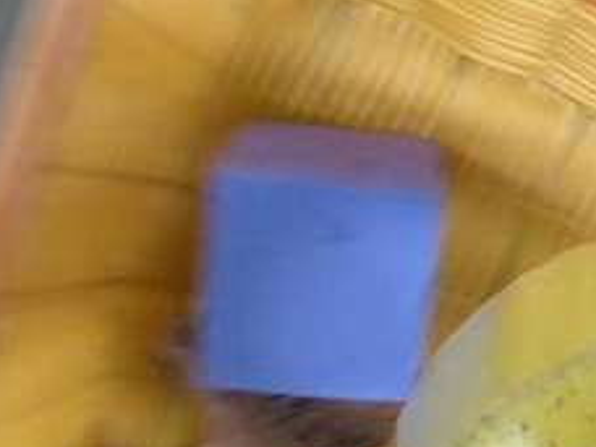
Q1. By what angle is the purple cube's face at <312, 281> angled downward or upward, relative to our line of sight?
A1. 17 degrees down.

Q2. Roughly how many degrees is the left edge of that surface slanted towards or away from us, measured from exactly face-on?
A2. 4 degrees away.

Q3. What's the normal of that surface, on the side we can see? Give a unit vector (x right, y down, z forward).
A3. (-0.07, 0.24, -0.97)

